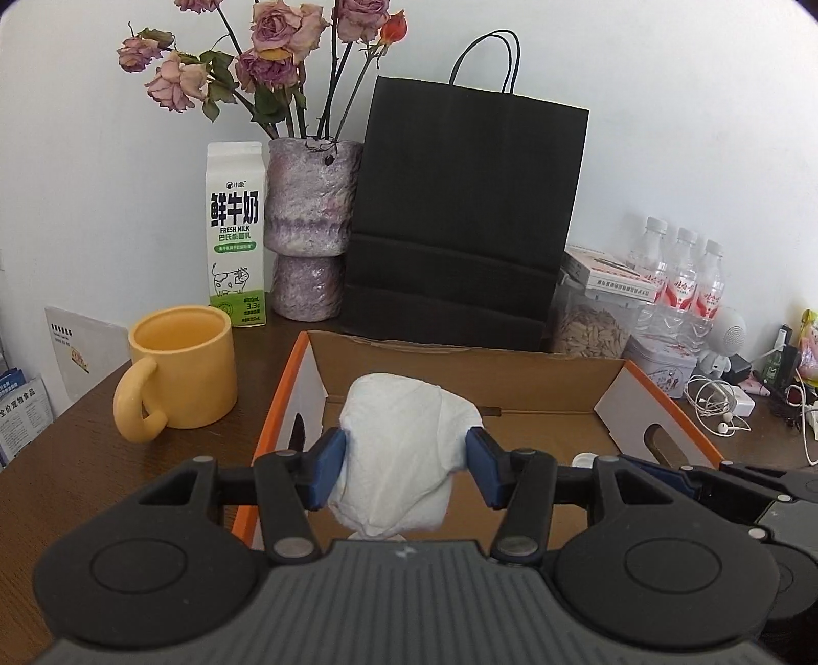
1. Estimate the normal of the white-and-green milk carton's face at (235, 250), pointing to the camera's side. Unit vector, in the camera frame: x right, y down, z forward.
x=0.49, y=0.41, z=-0.77
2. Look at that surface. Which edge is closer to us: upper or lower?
The upper edge
